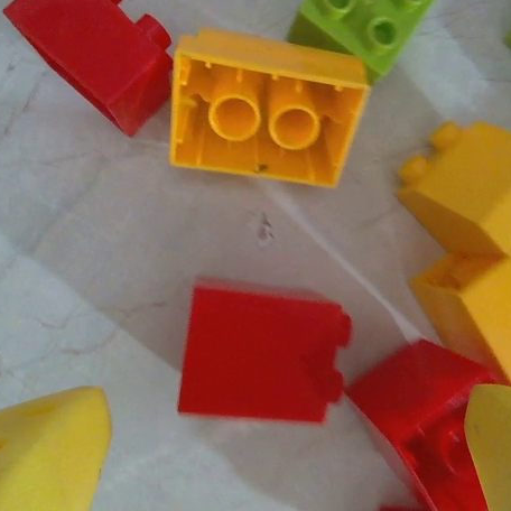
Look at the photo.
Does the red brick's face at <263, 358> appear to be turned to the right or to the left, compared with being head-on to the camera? right
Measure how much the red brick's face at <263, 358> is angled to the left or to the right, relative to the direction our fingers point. right by 12°
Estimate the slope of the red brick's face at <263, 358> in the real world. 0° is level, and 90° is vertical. 1°
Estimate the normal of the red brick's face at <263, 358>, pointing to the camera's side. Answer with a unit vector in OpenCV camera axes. [0.12, 0.03, -0.99]
